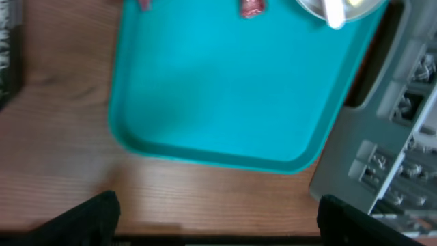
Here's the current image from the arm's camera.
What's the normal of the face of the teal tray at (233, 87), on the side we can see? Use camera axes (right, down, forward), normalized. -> (0.28, 0.34, -0.90)
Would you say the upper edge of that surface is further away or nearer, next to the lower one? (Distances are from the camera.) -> Nearer.
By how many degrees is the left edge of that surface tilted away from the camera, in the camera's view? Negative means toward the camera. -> -20
